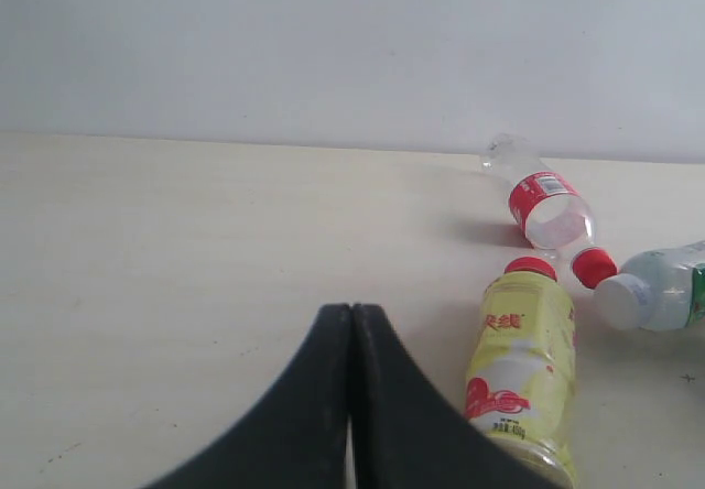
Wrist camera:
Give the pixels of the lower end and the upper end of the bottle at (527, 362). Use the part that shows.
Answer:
(517, 477) and (535, 257)
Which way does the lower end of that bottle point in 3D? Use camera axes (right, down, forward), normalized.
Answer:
(-0.33, 0.52, -0.79)
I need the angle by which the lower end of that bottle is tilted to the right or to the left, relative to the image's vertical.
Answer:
to the left by 5 degrees
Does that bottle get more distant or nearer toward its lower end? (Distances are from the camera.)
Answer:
nearer
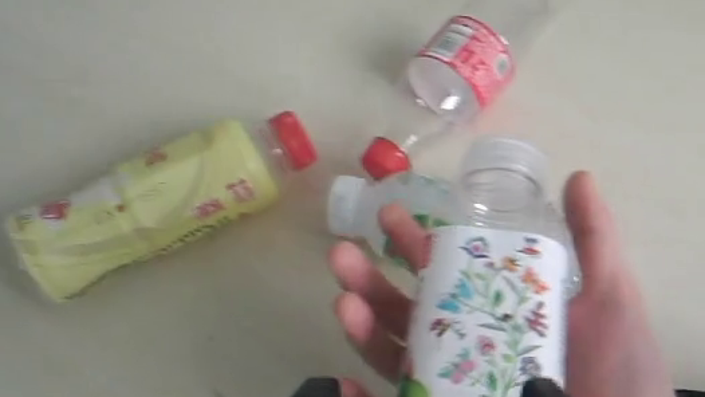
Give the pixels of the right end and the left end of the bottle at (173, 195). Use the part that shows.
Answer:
(306, 132) and (22, 267)
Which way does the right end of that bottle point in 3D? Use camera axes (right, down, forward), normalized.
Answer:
(0.88, -0.45, 0.13)
